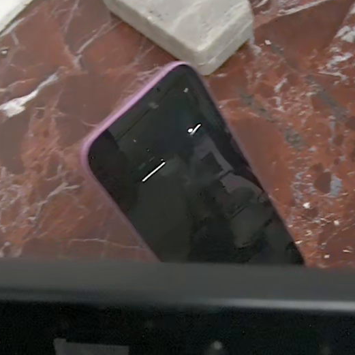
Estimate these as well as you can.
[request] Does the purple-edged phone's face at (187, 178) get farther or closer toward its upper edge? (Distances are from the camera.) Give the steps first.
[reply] Normal (right, down, forward): (0.40, 0.18, -0.90)
Result: closer
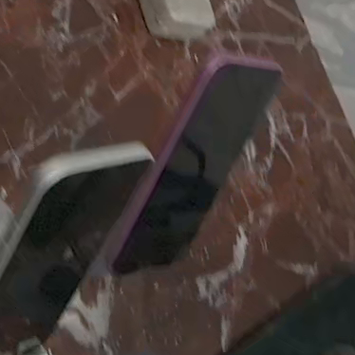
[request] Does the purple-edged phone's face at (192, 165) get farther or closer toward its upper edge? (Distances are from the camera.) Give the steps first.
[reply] Normal (right, down, forward): (0.60, 0.62, -0.50)
Result: closer
